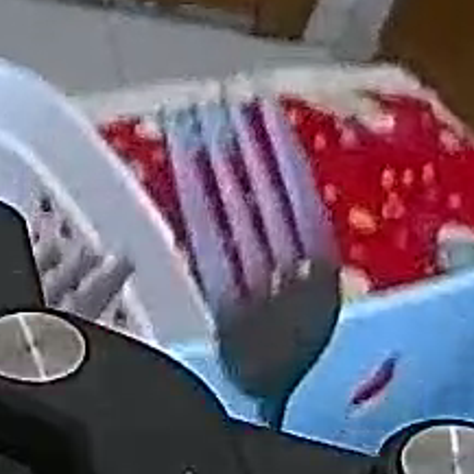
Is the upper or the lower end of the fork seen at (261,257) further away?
The lower end
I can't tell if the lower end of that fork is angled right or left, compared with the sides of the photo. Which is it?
Right
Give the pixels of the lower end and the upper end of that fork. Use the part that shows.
(294,422) and (224,91)
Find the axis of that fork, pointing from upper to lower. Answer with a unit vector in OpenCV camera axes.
x=0.22, y=0.93, z=0.30
